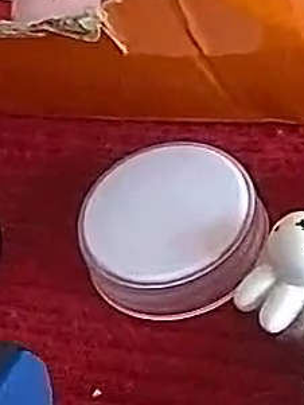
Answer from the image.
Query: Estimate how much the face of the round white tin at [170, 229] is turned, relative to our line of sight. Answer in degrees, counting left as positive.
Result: 18
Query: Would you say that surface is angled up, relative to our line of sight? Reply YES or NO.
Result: YES
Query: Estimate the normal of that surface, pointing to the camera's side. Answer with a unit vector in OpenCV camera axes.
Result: x=-0.27, y=-0.60, z=-0.75
